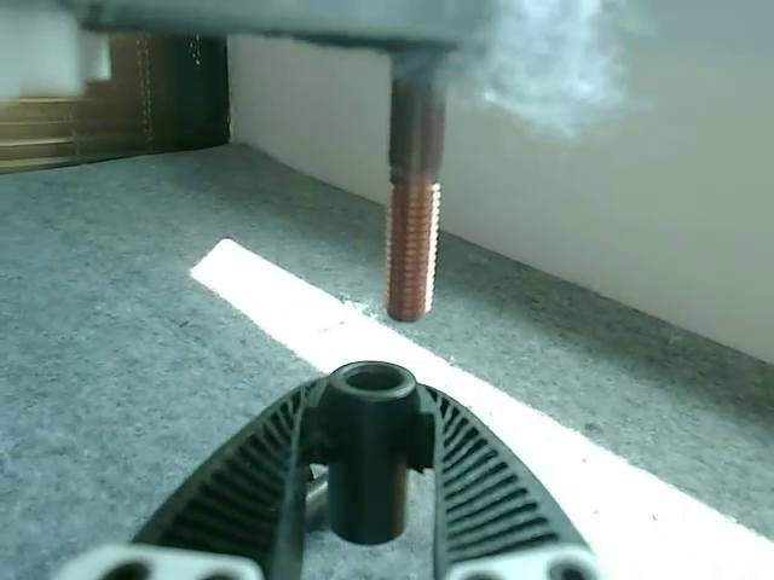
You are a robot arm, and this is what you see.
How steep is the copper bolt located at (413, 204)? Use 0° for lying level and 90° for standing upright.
80°

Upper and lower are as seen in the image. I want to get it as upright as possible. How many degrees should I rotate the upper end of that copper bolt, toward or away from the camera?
Turn it 10° toward the camera

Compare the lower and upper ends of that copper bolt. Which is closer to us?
Upper

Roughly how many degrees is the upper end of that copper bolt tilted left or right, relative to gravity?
4° left

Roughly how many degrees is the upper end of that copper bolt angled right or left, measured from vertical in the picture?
4° right

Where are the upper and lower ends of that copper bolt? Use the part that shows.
(422, 78) and (406, 321)

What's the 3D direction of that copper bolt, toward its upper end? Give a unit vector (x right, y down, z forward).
[0.05, -0.94, -0.33]

